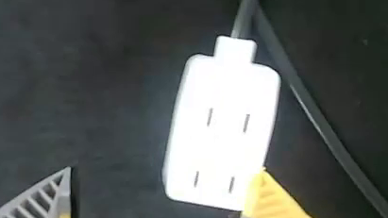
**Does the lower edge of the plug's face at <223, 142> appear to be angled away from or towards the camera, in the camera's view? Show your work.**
Normal (right, down, forward): (0.07, 0.12, -0.99)
Result: away

